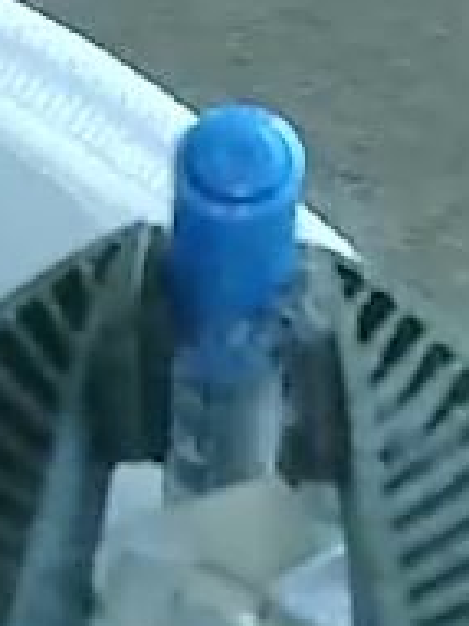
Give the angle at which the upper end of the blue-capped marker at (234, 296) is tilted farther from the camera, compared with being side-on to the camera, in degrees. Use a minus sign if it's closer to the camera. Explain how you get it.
Ends: upper (244, 106); lower (223, 498)
Axis, lower to upper (right, down, forward): x=0.04, y=-0.87, z=-0.49
Result: -29
